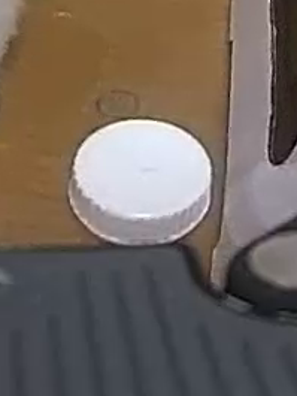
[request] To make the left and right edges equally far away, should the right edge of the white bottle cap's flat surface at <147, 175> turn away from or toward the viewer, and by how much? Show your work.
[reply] Normal (right, down, forward): [0.03, -0.53, -0.85]
Result: turn it toward the viewer by 2 degrees
